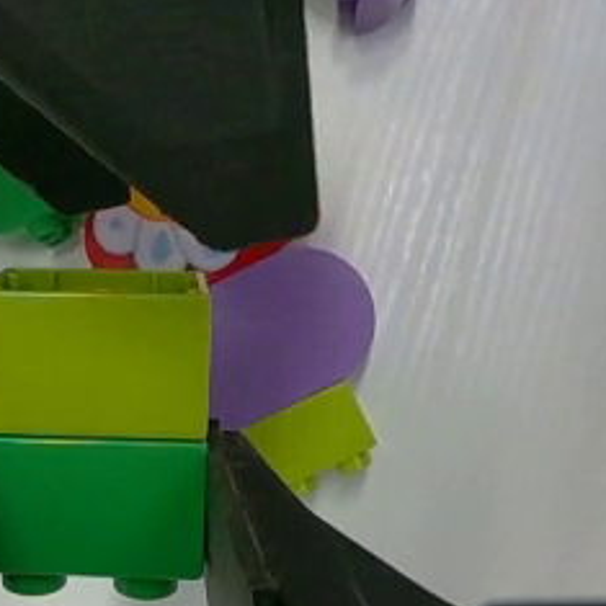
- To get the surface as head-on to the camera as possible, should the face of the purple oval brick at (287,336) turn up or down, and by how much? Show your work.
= Normal (right, down, forward): (0.04, -0.04, -1.00)
Result: 0 deg
